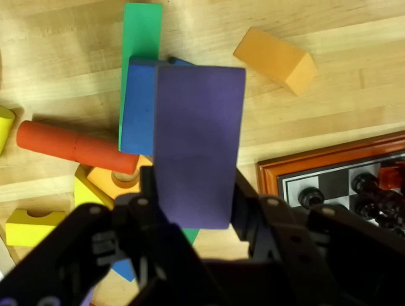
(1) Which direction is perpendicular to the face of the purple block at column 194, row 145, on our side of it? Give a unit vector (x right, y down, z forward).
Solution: (0.13, 0.25, -0.96)
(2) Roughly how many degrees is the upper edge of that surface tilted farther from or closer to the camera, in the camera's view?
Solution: Closer by 13°.
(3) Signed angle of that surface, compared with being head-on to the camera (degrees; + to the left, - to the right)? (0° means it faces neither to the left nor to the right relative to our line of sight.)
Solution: -6
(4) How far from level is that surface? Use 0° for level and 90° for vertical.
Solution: 8°.
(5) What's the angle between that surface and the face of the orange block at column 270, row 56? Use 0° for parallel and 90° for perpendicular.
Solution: 38°.
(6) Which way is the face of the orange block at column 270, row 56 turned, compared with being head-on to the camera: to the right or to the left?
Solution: Left.
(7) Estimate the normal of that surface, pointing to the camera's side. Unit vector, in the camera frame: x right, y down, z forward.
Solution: (-0.44, -0.07, -0.90)
